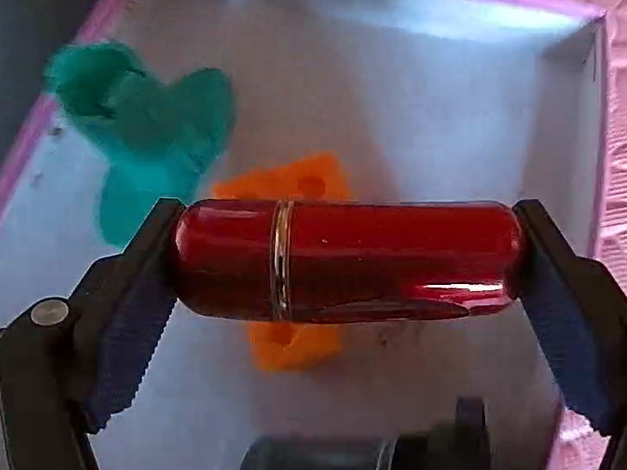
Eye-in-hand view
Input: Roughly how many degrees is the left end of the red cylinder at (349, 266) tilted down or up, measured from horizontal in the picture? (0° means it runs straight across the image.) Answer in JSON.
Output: {"direction": "none", "degrees": 0}
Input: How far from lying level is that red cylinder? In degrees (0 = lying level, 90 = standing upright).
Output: 7°
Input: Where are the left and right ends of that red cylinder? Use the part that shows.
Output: (174, 259) and (524, 258)
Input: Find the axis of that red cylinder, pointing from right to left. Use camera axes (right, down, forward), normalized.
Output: (-1.00, -0.01, 0.03)
